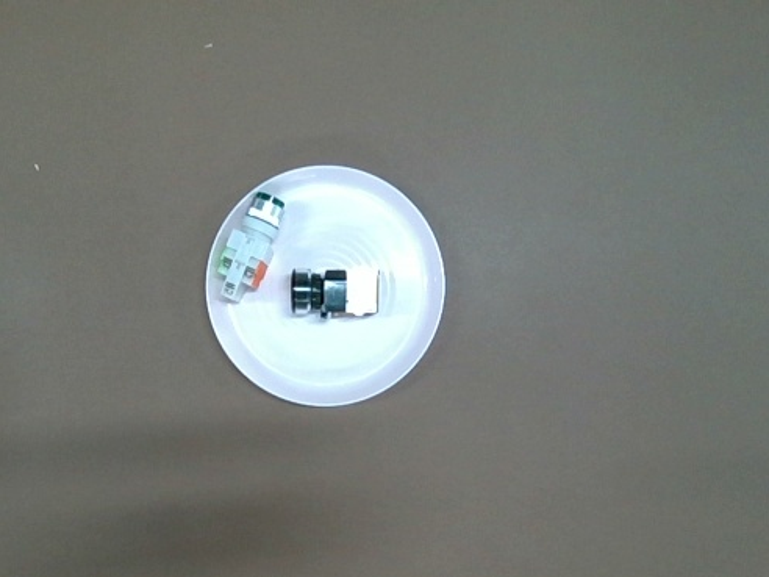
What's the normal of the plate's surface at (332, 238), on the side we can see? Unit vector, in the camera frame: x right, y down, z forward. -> (0.06, -0.07, -1.00)
